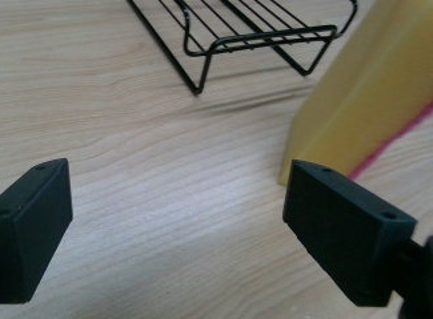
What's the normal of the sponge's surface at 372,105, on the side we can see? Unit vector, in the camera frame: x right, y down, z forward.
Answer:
[-0.30, 0.66, -0.68]
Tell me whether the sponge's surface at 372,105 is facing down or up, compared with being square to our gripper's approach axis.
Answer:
Down
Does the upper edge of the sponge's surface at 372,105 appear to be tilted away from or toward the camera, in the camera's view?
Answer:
Toward
